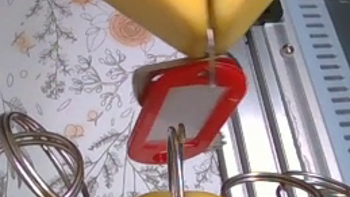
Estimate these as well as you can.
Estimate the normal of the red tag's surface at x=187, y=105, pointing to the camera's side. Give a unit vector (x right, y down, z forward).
[0.10, 0.87, -0.48]
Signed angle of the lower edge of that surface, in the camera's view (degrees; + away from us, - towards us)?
62
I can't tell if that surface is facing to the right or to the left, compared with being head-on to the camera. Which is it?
Right.
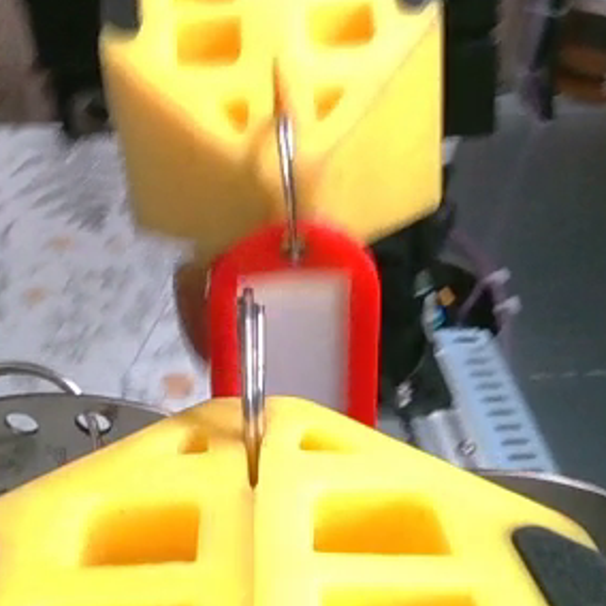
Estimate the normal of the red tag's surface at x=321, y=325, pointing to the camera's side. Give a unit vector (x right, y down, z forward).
[0.14, 0.59, -0.79]
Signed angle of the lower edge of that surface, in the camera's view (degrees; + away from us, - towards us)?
38
